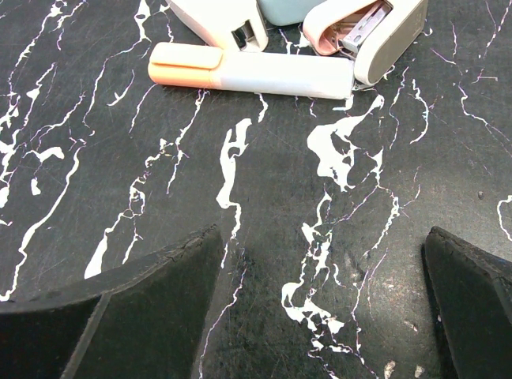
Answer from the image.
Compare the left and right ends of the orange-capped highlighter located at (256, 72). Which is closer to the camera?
the right end

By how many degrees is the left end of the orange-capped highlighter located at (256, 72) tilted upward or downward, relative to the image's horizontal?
upward by 6 degrees

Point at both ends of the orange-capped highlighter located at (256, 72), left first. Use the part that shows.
(147, 61) and (354, 83)

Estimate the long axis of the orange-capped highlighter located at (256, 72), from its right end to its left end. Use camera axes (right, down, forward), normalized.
x=-0.95, y=-0.14, z=0.29

